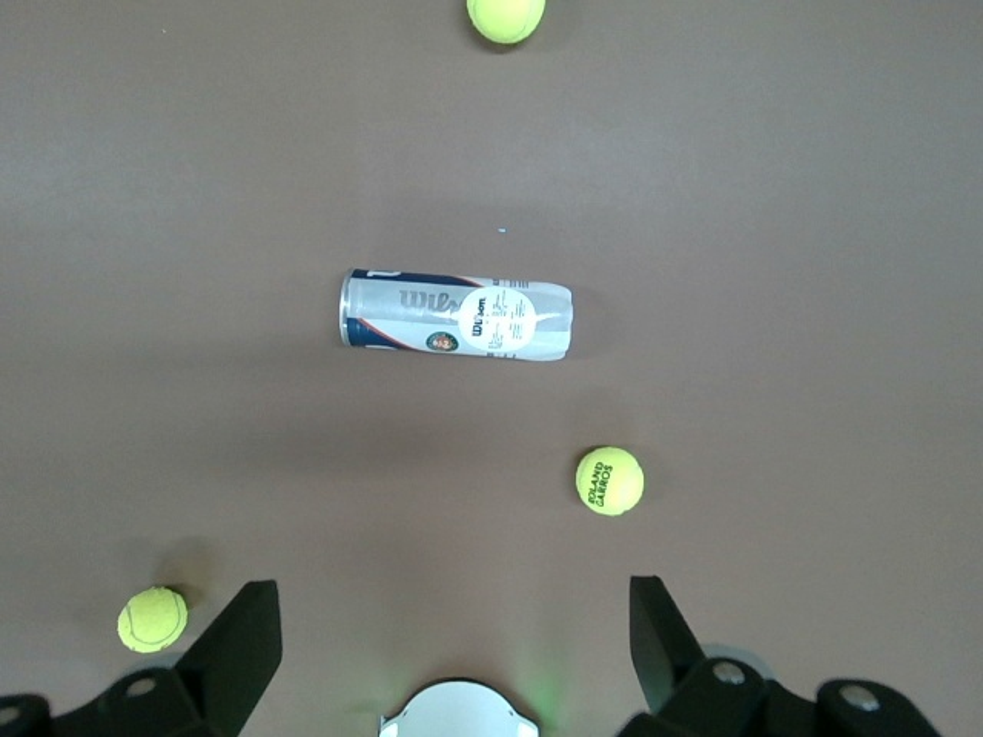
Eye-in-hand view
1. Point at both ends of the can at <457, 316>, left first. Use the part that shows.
<339, 305> and <571, 326>
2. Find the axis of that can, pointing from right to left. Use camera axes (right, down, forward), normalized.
(-1.00, -0.09, -0.01)
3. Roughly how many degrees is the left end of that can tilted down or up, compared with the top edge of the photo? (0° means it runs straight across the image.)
5° up
